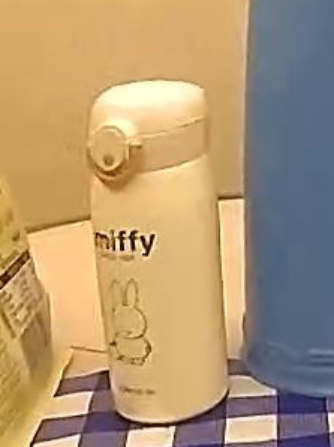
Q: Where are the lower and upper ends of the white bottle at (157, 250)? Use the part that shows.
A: (170, 422) and (152, 80)
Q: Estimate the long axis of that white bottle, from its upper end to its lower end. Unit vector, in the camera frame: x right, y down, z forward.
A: x=0.09, y=0.95, z=0.31
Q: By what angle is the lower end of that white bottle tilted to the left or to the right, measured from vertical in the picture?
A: 3° to the right
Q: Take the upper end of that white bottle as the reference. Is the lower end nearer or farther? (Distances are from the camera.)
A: Farther
